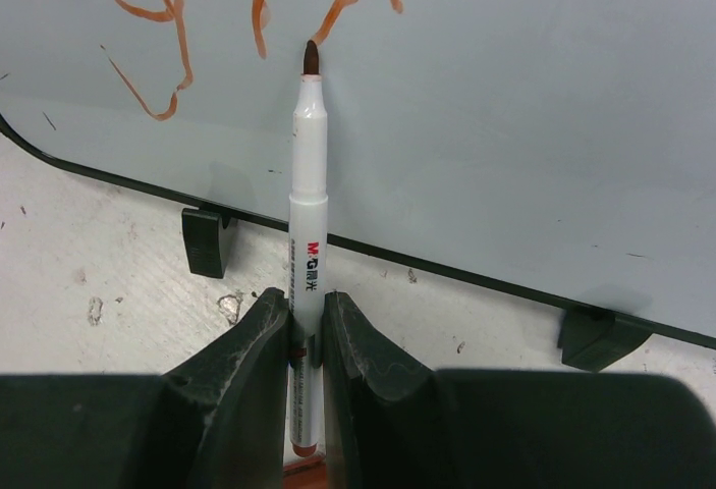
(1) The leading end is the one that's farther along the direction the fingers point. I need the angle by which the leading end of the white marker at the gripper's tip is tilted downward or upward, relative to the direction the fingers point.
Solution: 64° upward.
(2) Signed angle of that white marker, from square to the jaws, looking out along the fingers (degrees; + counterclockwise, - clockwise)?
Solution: -1
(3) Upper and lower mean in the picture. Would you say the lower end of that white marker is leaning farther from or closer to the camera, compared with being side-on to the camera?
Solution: Farther from the camera.
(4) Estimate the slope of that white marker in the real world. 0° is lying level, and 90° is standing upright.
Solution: 27°.
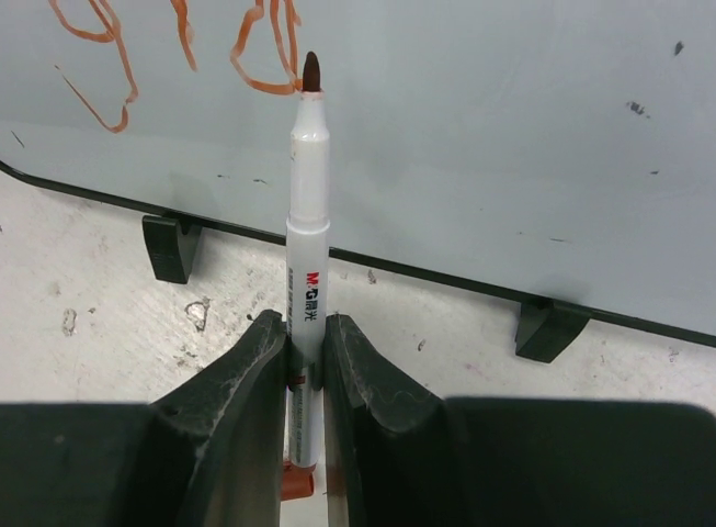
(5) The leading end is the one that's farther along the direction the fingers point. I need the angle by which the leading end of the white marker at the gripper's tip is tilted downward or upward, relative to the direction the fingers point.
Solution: 71° upward.
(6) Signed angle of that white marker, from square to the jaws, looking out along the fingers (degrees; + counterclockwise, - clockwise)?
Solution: -1
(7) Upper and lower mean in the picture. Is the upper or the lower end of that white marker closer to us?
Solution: The upper end.
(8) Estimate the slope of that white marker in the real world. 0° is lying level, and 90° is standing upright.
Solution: 34°.
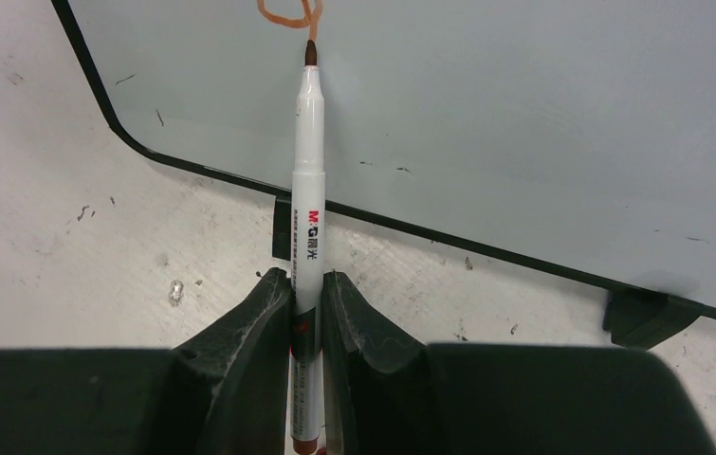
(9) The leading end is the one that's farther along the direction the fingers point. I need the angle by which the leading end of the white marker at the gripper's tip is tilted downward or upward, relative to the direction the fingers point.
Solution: 48° upward.
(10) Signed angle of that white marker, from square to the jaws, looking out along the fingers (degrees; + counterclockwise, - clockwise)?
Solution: -1
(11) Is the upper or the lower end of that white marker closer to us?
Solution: The upper end.
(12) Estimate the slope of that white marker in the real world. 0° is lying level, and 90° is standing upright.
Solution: 15°.
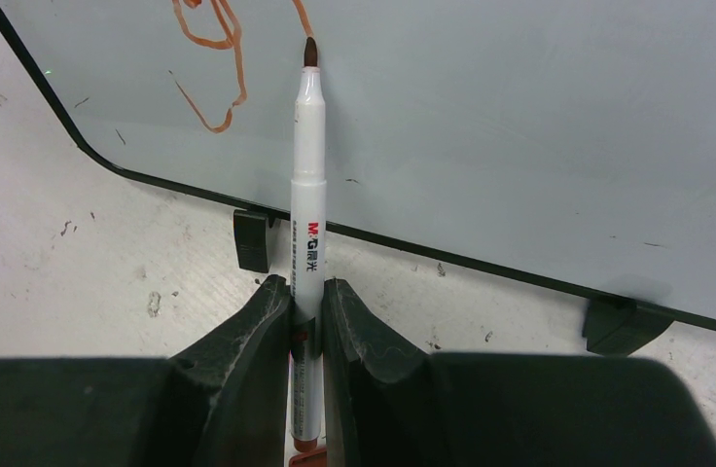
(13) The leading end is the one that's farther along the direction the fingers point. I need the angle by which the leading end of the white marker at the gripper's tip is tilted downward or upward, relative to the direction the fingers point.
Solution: 57° upward.
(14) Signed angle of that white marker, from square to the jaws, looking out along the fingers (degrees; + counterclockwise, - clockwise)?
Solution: -1
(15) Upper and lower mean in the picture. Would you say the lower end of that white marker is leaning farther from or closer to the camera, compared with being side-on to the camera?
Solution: Farther from the camera.
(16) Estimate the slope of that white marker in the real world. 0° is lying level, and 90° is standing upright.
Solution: 22°.
